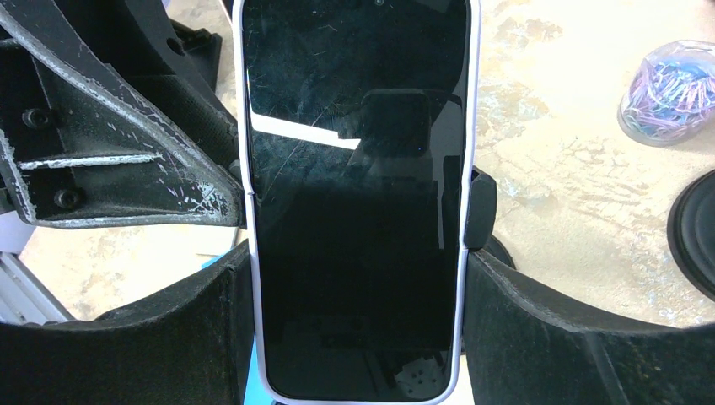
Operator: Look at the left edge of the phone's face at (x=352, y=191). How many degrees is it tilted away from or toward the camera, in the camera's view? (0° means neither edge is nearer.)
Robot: Away from the camera by 4°
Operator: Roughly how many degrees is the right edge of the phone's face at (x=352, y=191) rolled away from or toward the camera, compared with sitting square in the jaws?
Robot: Toward the camera by 2°
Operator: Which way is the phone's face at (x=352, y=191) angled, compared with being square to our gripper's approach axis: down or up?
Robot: Up
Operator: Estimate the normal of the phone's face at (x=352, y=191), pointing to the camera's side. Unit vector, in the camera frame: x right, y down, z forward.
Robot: (-0.05, 0.15, -0.99)
